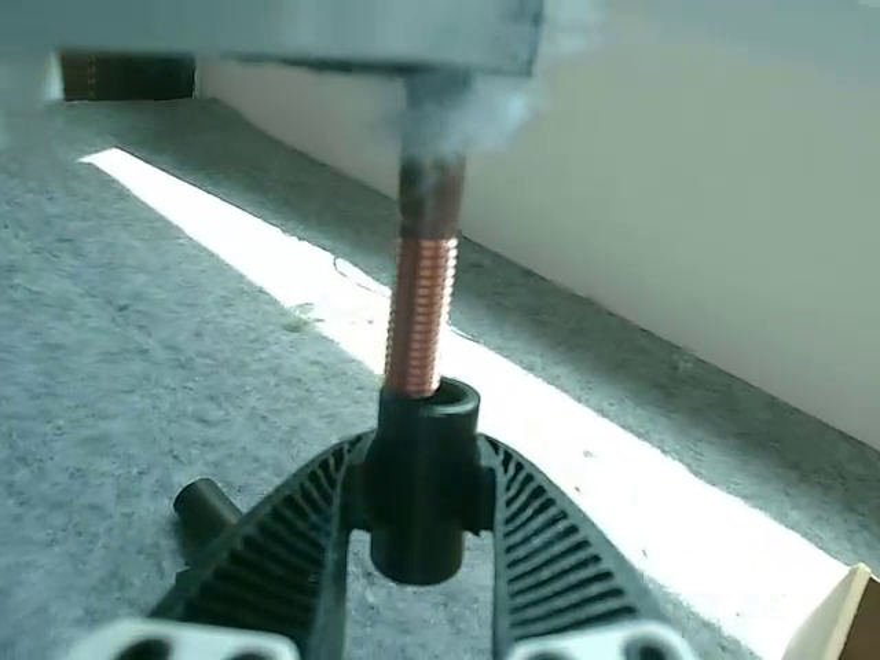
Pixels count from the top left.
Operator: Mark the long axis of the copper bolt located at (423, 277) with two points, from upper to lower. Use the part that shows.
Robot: (438, 155) and (407, 396)
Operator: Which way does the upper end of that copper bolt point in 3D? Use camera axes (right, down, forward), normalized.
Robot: (0.13, -0.89, -0.43)
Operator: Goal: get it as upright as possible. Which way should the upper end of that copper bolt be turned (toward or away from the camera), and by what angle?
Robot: Turn it toward the camera by 6 degrees.
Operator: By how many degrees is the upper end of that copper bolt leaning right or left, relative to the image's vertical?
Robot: Right by 7 degrees.
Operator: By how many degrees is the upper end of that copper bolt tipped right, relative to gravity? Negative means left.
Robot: -5
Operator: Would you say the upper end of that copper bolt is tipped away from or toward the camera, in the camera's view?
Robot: Toward the camera.
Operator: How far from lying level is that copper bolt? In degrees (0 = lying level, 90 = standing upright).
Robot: 82 degrees.
